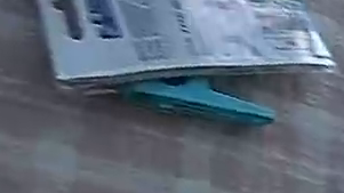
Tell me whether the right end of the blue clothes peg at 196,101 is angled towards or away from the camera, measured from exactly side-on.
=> away from the camera
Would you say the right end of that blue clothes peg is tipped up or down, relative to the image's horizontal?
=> down
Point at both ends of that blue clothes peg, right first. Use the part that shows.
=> 274,116 and 117,85
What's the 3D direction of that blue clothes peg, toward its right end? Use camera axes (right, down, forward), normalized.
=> [0.91, 0.18, 0.38]
